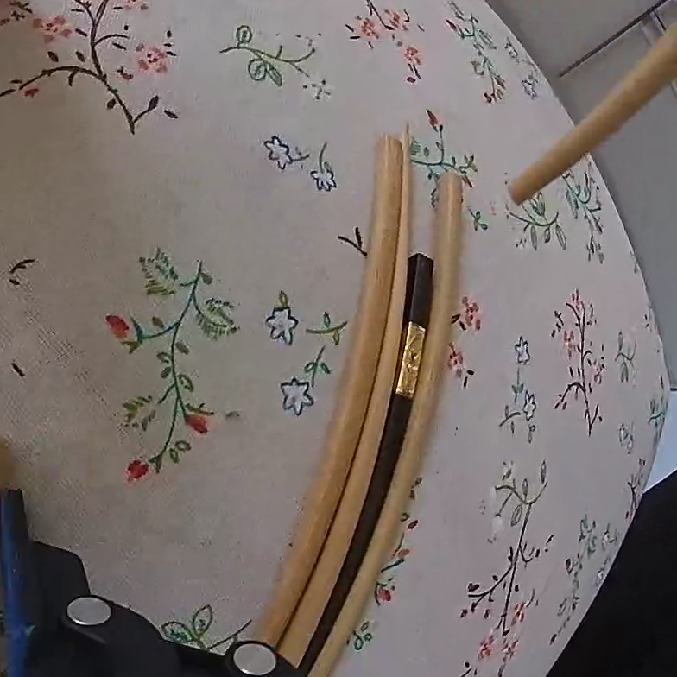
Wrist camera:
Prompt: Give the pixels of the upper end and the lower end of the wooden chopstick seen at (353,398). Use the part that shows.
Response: (389,142) and (262,641)

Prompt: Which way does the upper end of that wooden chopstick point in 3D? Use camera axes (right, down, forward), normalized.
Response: (0.24, -0.94, 0.25)

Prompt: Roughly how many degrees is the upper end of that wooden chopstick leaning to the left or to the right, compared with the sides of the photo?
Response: 14 deg right.

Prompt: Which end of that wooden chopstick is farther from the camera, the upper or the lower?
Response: Upper.

